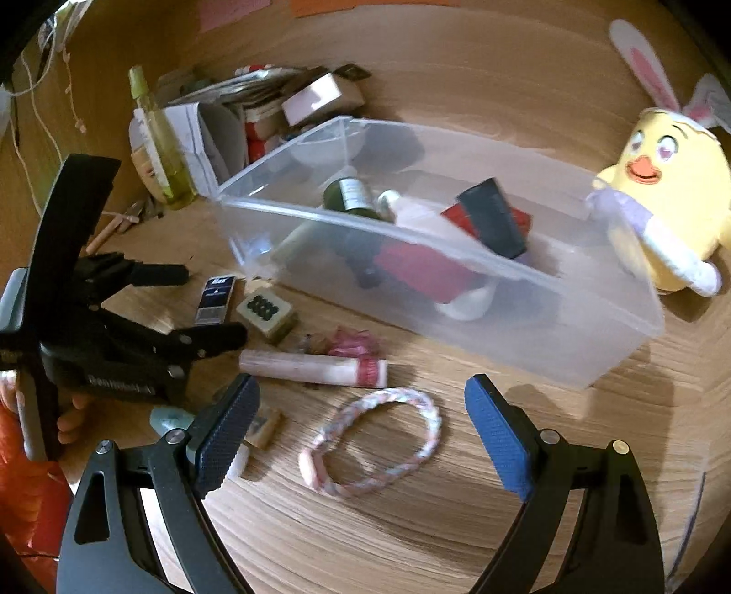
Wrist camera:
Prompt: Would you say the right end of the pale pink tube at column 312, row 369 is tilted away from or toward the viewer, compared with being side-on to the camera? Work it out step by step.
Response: Ends: right column 387, row 375; left column 239, row 360
Axis, left to right (right, down, forward): x=0.99, y=0.03, z=-0.11
Result: Toward.

